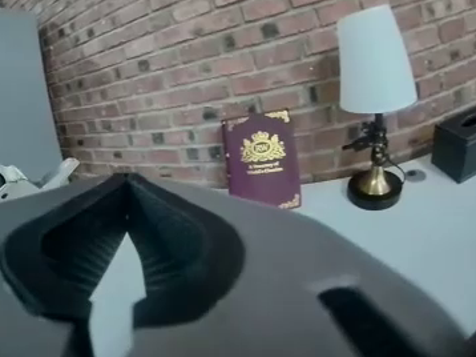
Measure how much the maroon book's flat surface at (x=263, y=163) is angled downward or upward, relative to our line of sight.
down by 2 degrees
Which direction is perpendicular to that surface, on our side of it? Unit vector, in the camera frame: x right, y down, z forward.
[-0.04, 0.10, -0.99]
